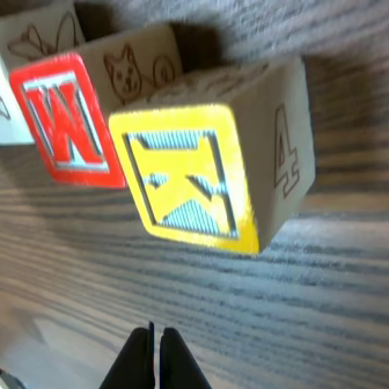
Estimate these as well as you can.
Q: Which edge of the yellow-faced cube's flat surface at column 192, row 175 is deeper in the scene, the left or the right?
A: Left
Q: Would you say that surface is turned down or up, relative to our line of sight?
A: Down
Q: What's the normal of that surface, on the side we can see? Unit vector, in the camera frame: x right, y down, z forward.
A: (-0.51, 0.50, -0.69)
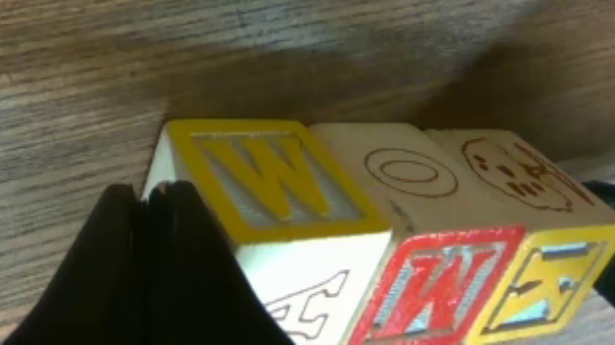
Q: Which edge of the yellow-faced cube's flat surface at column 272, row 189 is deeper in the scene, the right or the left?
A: Right
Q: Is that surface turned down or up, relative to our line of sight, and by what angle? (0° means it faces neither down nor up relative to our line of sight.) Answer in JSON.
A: {"direction": "up", "degrees": 52}
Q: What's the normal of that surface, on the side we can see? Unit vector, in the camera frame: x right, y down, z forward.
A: (0.31, -0.77, -0.56)
